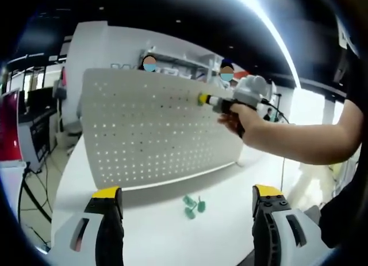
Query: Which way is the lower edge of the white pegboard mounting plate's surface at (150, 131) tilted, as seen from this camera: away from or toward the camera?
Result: Away from the camera.
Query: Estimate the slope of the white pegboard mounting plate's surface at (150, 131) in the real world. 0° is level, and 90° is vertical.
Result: 90°.
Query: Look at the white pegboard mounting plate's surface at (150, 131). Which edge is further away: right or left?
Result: The right edge.
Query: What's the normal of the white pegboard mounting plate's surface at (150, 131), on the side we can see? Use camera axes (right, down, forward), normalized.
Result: (0.50, 0.35, -0.79)
